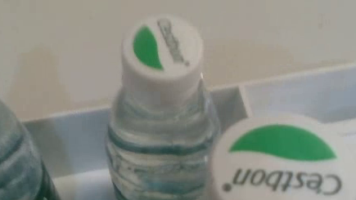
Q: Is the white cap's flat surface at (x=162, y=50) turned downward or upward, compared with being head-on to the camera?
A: up
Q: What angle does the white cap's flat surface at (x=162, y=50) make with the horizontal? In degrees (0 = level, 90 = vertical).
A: 5°
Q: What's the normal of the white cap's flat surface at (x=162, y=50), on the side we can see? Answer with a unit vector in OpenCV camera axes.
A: x=0.02, y=-0.53, z=-0.85
